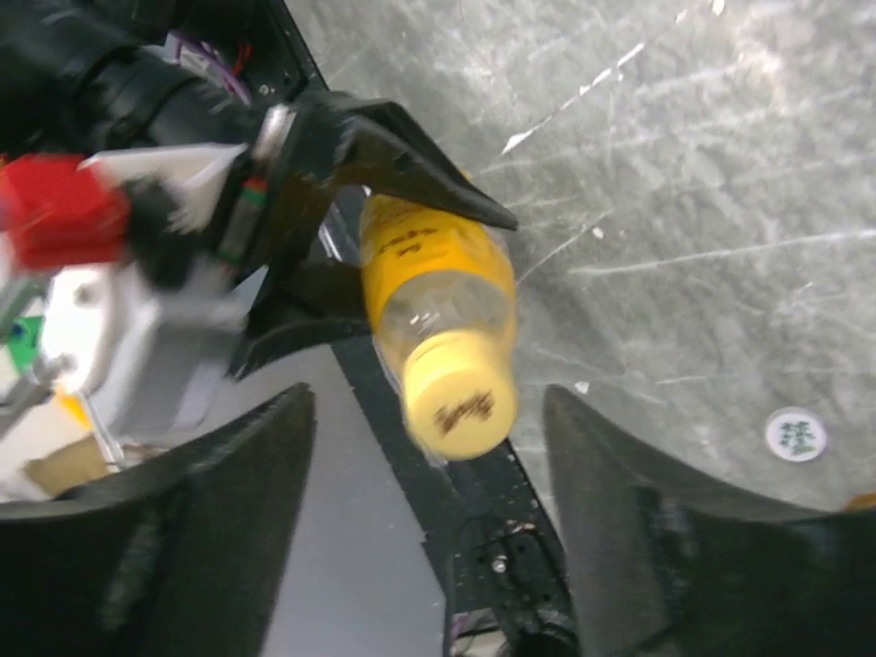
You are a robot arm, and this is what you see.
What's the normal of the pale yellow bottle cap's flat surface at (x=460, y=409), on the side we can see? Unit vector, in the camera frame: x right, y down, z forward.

(0.02, 0.31, -0.95)

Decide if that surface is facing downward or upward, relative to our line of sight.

Down

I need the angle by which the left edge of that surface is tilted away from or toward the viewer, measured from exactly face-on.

Toward by 4 degrees

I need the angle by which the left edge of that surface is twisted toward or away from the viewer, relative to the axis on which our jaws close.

Toward by 3 degrees

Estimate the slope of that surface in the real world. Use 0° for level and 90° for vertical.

33 degrees

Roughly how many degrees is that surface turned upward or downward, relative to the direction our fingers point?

Up by 32 degrees

